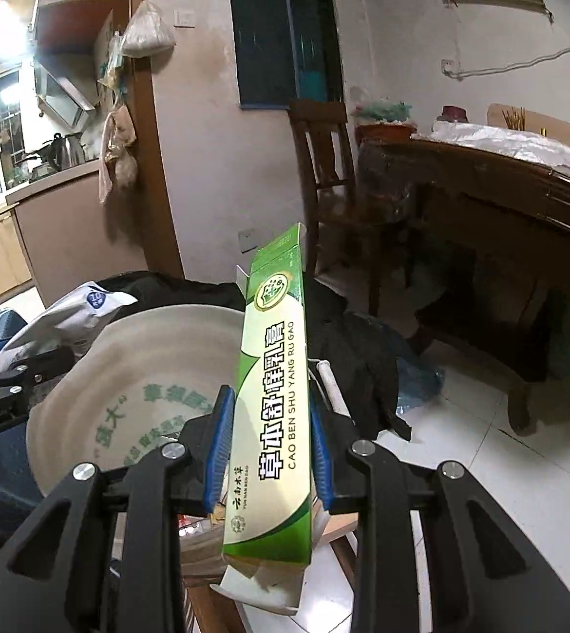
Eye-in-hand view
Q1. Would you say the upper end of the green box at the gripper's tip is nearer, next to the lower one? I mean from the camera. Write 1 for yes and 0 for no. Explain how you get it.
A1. Ends: upper (x=280, y=224); lower (x=264, y=572)
Axis, lower to upper (right, down, forward): [0.01, -0.76, 0.65]
Result: 0

